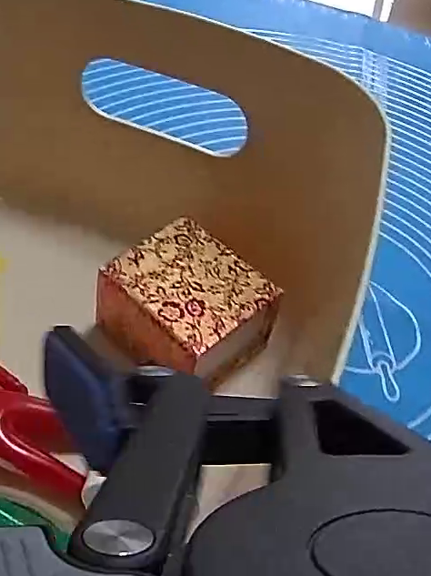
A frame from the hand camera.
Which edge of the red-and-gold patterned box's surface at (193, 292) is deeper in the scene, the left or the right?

right

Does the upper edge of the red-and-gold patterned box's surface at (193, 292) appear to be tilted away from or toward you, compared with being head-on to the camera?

away

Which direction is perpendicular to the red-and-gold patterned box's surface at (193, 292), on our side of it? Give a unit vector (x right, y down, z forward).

[0.13, -0.66, -0.74]

